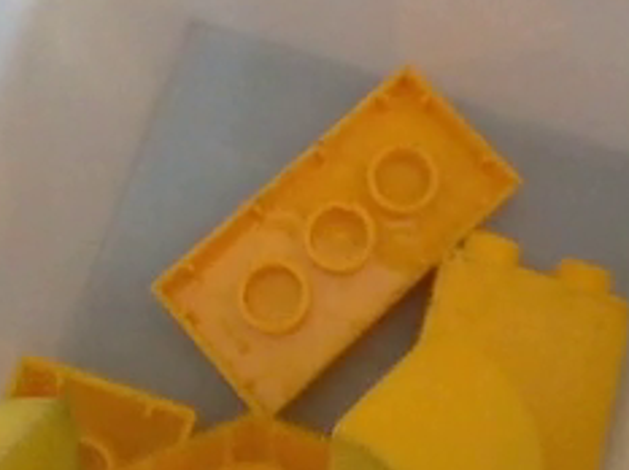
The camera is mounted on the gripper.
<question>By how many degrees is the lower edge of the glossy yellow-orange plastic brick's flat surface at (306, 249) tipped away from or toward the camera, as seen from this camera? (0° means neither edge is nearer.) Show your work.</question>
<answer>Normal (right, down, forward): (-0.07, -0.21, -0.97)
Result: 11 degrees toward.</answer>
